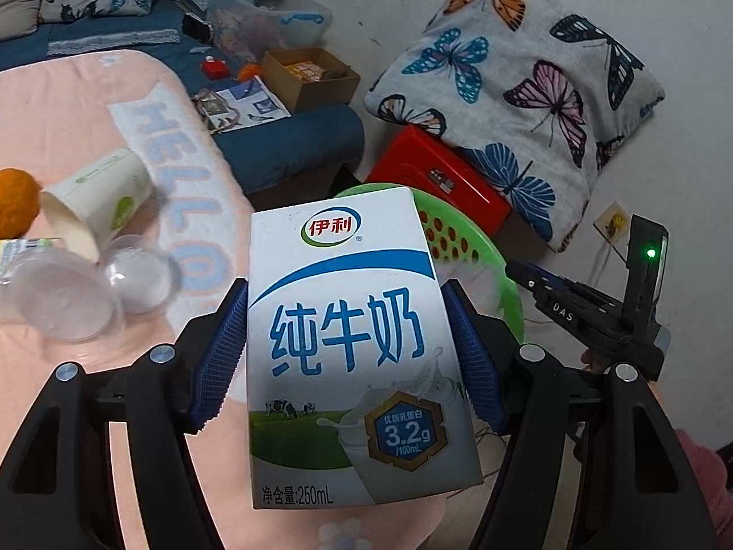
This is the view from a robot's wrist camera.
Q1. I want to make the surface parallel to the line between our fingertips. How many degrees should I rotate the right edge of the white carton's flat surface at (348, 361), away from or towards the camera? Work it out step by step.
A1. Normal (right, down, forward): (-0.10, -0.46, -0.88)
Line between the fingertips: (1.00, 0.00, 0.08)
Result: Turn it away from the camera by 9 degrees

